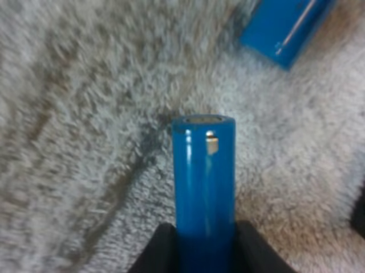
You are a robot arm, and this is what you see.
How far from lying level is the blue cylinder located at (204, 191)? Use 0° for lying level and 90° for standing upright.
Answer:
4°
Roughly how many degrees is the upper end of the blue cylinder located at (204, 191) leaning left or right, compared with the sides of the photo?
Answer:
left by 2°
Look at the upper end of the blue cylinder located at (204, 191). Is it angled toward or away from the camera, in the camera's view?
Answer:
toward the camera
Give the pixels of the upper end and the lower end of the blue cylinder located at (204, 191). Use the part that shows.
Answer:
(201, 115) and (207, 272)
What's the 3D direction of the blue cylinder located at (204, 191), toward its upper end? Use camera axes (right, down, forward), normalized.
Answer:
[-0.05, -0.98, -0.19]
